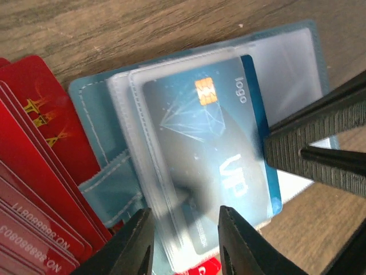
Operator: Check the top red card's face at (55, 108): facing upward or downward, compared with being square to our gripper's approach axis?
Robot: up
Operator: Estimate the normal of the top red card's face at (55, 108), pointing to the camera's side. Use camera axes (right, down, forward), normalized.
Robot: x=0.43, y=0.06, z=-0.90
